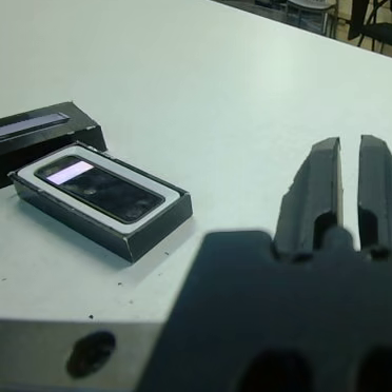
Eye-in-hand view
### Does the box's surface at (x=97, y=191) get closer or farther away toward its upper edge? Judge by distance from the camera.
farther away

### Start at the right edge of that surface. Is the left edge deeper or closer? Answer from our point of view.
deeper

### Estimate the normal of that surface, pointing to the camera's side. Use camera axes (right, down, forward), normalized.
(-0.11, -0.73, -0.68)

